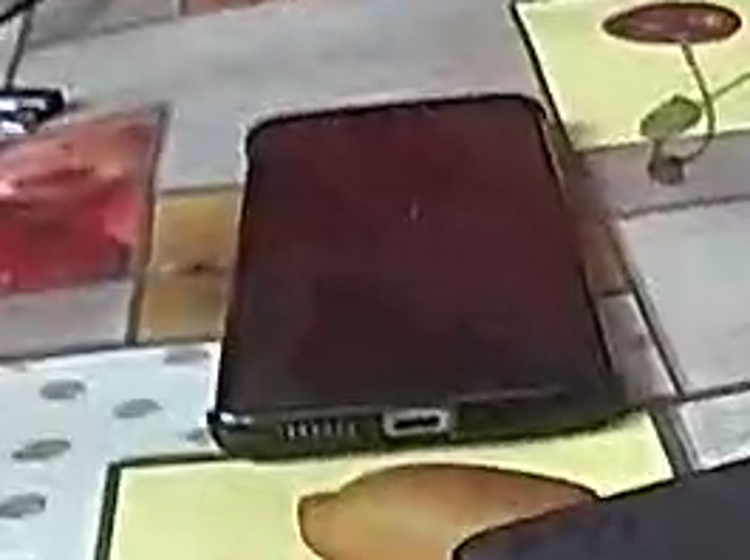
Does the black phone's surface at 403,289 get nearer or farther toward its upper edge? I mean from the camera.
farther
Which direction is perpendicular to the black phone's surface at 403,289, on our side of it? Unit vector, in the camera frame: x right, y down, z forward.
[-0.12, -0.90, -0.43]
